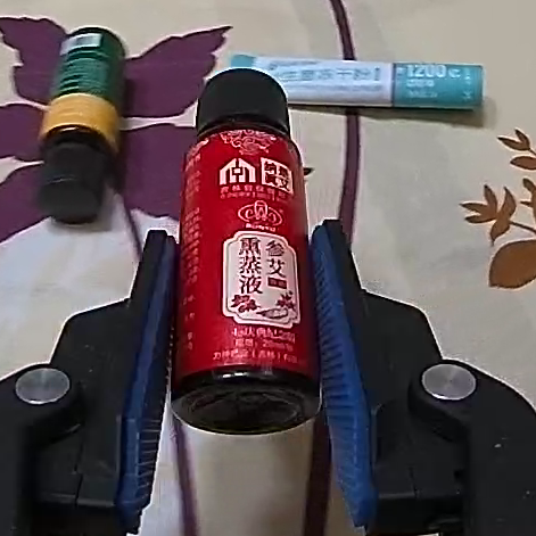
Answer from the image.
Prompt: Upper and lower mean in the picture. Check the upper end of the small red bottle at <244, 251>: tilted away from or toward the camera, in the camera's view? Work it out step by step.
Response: Ends: upper <237, 68>; lower <251, 433>
Axis, lower to upper (right, down, forward): [-0.05, -0.85, 0.52]
Result: Away from the camera.

